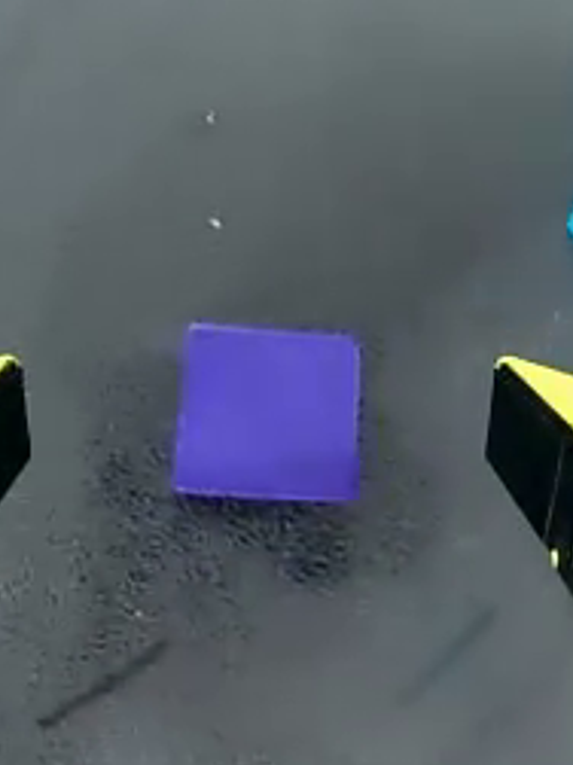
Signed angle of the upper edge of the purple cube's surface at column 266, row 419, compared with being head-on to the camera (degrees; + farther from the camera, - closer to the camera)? 4
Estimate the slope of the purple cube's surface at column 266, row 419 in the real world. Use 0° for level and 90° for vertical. 3 degrees
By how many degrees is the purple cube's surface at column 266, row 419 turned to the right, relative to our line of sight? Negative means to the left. 5
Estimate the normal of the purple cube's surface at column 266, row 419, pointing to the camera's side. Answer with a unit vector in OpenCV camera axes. [0.12, -0.13, -0.98]
